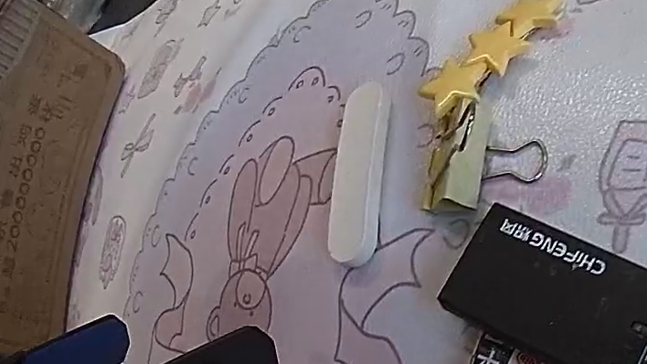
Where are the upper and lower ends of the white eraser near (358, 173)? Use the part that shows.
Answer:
(371, 82) and (351, 265)
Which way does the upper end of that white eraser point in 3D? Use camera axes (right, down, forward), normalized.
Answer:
[0.08, -0.92, 0.39]
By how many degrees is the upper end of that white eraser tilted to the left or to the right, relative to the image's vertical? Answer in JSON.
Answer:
{"direction": "right", "degrees": 6}
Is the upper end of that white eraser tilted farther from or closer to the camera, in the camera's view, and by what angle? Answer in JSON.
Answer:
{"direction": "farther", "degrees": 24}
